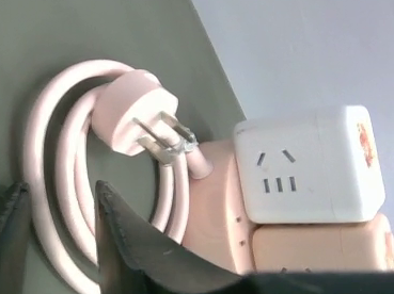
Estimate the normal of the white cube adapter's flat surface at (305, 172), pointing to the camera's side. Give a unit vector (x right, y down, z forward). x=-0.43, y=0.10, z=-0.90
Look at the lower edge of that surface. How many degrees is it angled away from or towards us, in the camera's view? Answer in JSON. {"direction": "away", "degrees": 9}
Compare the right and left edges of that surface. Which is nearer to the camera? right
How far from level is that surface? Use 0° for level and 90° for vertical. 88 deg
